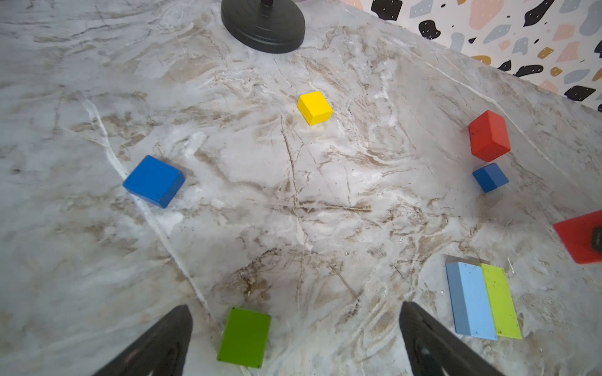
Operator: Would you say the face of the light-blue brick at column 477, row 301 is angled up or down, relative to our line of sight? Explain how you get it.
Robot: Normal (right, down, forward): [0.25, -0.43, -0.86]
Result: up
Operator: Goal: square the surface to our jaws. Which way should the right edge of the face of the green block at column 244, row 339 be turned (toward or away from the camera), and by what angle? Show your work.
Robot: Normal (right, down, forward): [0.25, -0.43, -0.87]
Line between the fingertips: [1.00, 0.00, 0.03]
Result: turn it 13 degrees toward the camera
